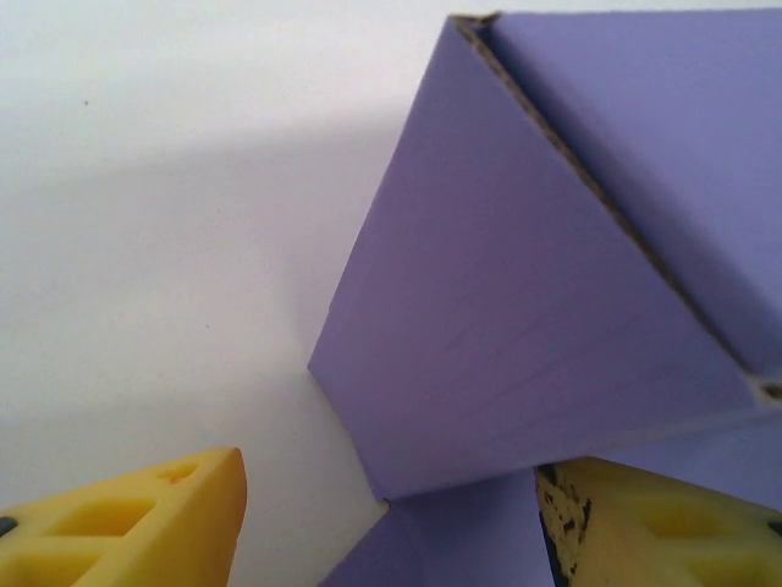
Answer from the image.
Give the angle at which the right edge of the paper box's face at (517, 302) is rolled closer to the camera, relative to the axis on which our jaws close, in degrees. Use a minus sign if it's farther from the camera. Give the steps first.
Normal (right, down, forward): x=-0.81, y=0.36, z=-0.47
Line between the fingertips: x=1.00, y=0.00, z=-0.01
Result: 54
